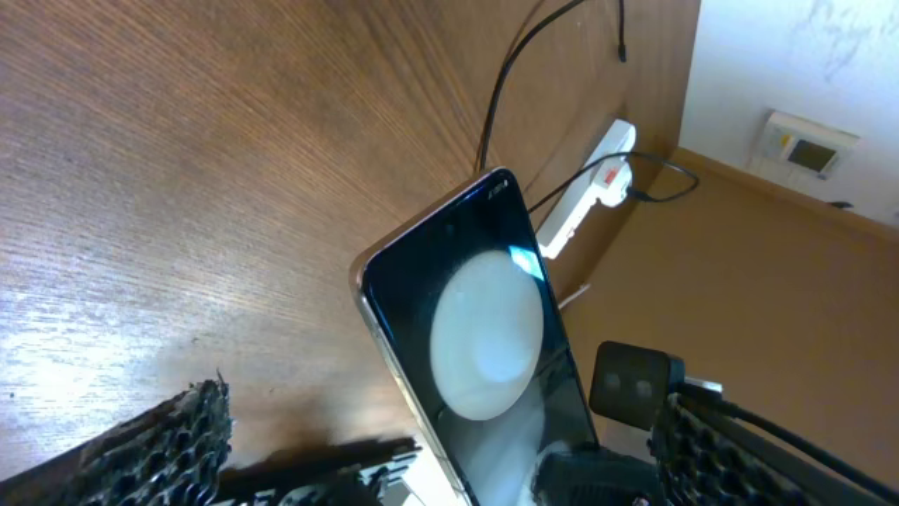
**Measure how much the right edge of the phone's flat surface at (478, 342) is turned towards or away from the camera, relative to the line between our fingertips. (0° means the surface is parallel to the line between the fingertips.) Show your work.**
Normal (right, down, forward): (0.66, 0.06, -0.75)
Line between the fingertips: (1.00, 0.01, 0.00)
Result: 42° away from the camera

